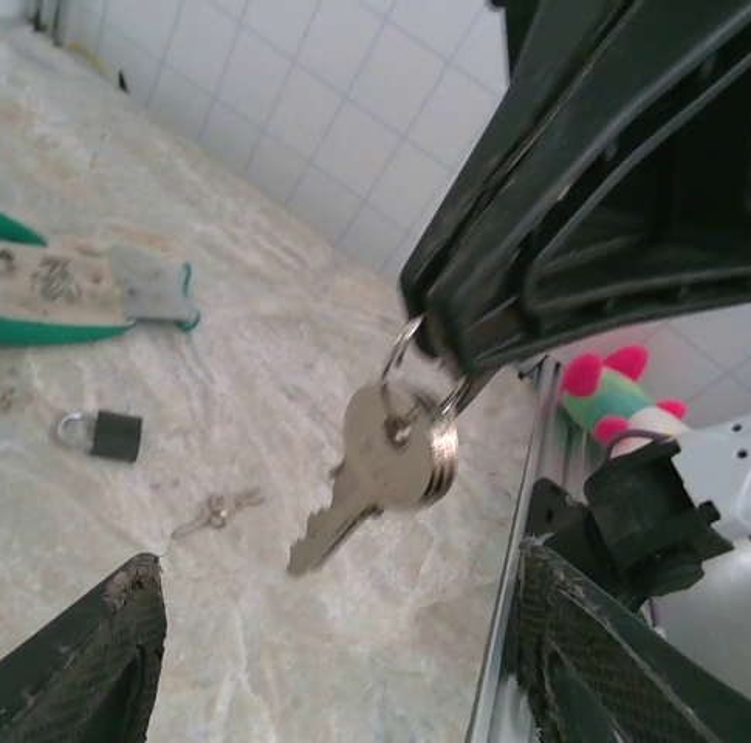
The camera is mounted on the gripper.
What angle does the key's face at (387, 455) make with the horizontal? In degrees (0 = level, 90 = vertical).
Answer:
83°
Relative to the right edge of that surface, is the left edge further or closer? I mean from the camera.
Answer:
Further
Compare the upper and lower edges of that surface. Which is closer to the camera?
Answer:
The upper edge
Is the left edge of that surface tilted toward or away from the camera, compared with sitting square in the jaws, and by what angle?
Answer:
Away from the camera by 43°
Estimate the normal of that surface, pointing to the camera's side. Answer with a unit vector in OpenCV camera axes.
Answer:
(-0.63, 0.07, -0.77)
